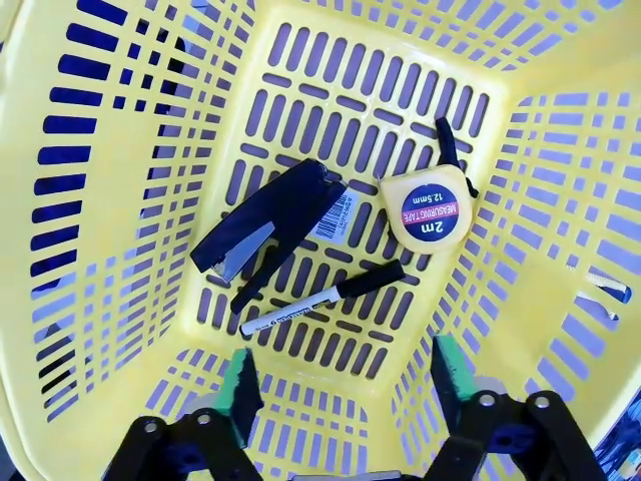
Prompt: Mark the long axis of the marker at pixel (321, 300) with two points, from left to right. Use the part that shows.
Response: (240, 330) and (402, 267)

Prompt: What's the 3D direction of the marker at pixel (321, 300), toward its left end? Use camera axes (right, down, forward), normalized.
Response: x=-0.90, y=0.39, z=0.18

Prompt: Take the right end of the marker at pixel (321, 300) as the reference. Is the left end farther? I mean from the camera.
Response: yes

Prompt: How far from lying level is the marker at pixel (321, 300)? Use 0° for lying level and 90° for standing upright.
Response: 1 degree

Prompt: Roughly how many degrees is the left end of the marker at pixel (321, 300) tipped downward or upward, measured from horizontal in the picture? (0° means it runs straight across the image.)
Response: down by 21 degrees

